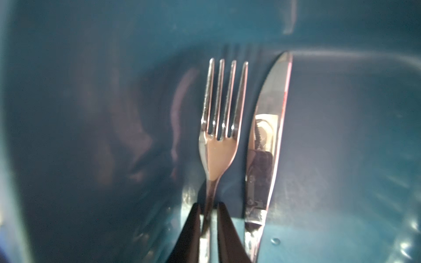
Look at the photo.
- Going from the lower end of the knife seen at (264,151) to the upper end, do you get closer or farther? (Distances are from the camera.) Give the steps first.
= Ends: upper (278,52); lower (248,260)
Axis, lower to upper (right, down, forward): x=0.06, y=-0.97, z=-0.25
Result: Closer.
